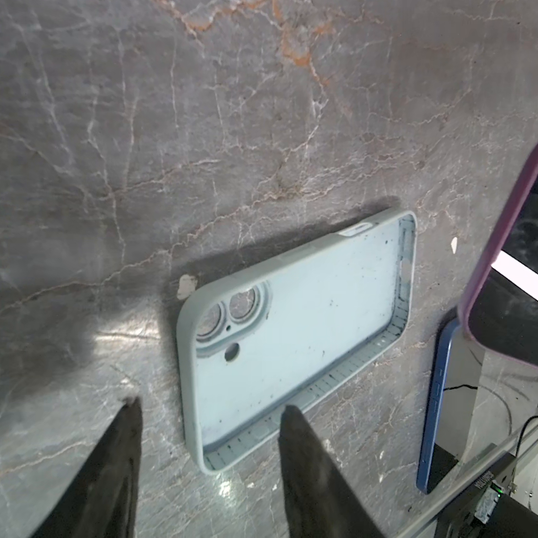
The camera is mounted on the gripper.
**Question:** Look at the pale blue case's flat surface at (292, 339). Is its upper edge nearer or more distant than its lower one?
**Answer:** nearer

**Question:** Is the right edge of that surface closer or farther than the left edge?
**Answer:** farther

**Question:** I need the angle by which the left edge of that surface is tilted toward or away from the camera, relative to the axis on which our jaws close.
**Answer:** toward by 32°

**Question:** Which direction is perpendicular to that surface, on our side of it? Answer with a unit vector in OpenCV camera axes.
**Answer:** (0.67, 0.30, -0.68)

